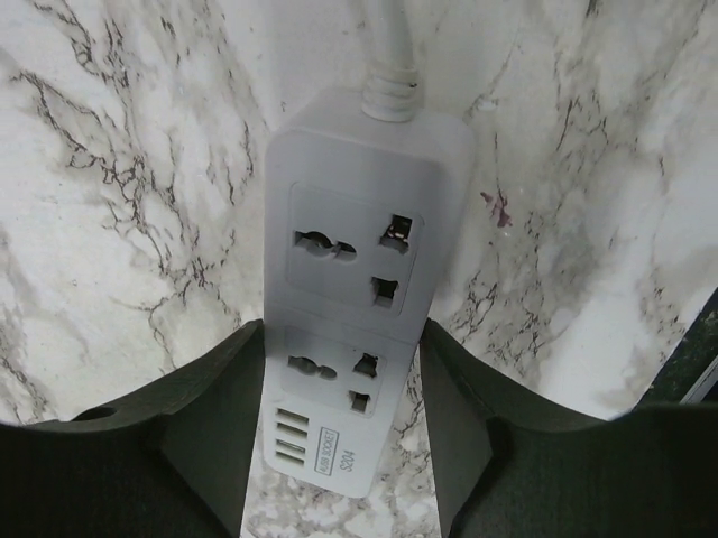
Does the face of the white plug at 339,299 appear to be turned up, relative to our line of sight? no
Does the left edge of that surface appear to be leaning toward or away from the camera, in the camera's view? away from the camera
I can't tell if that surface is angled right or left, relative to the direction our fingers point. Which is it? left
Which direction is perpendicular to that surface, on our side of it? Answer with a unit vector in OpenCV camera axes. (-0.27, 0.53, -0.81)
